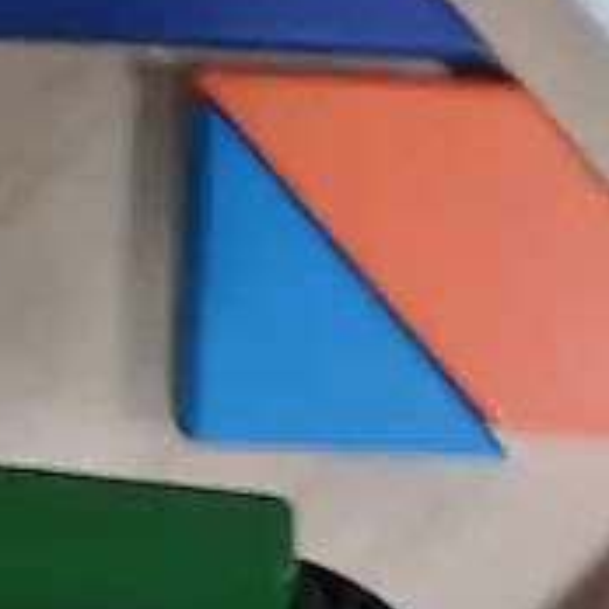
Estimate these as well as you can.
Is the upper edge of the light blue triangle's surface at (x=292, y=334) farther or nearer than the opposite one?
Nearer.
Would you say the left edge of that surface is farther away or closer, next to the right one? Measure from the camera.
Closer.
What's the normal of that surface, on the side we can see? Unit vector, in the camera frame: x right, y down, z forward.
x=0.26, y=0.16, z=-0.95
